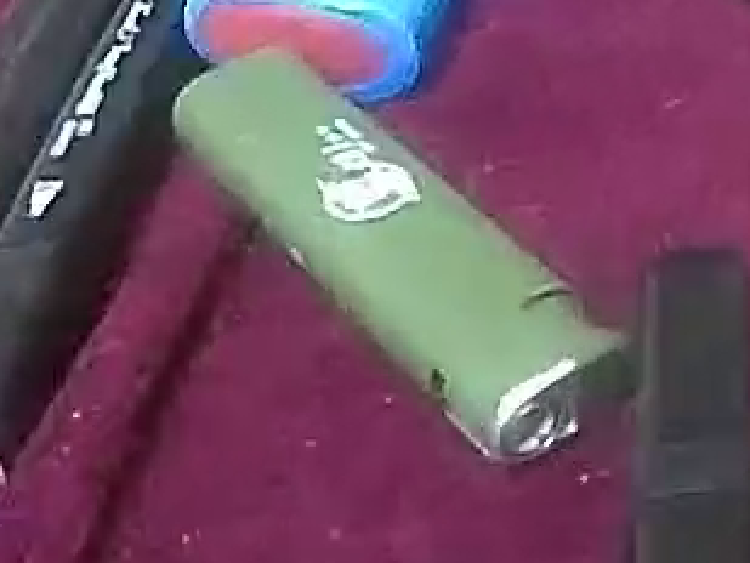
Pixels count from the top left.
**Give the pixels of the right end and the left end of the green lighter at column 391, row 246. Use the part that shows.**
column 578, row 427 and column 205, row 66

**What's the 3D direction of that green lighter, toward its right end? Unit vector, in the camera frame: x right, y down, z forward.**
(0.53, 0.53, -0.67)

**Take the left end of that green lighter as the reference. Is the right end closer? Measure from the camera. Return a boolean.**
True

